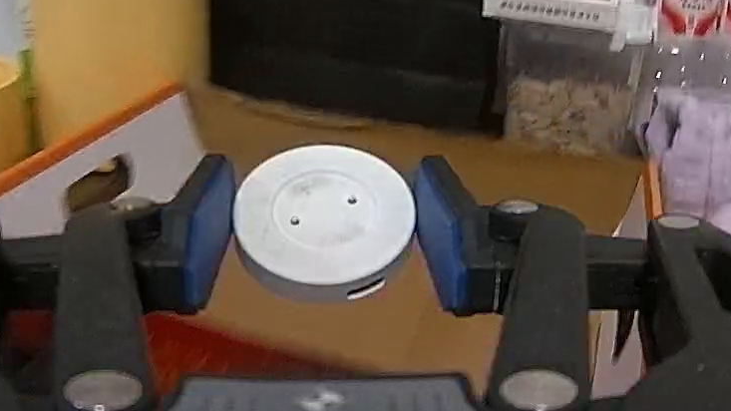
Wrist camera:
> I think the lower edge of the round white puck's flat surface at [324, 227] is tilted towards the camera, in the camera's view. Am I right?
yes
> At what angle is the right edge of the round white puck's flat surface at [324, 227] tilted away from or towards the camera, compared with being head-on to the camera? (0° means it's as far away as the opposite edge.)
6° towards
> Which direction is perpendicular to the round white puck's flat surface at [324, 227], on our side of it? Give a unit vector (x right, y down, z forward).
x=-0.04, y=-0.54, z=-0.84
